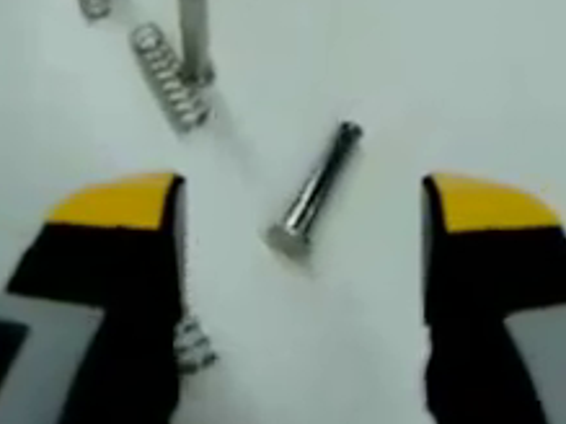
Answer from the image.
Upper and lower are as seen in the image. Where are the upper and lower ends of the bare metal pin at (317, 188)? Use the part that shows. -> (353, 123) and (280, 253)
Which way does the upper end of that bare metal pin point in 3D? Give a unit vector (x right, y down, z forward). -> (0.44, -0.78, 0.45)
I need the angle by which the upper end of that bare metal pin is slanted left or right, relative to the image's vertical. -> Right by 29 degrees.
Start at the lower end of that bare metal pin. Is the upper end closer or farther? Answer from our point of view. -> Farther.
